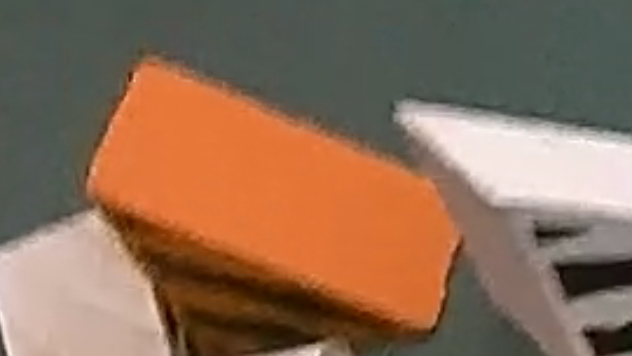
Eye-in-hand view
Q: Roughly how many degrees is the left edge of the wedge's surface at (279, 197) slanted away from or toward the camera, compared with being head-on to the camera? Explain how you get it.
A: Normal (right, down, forward): [0.31, -0.59, -0.75]
Result: Toward the camera by 20 degrees.
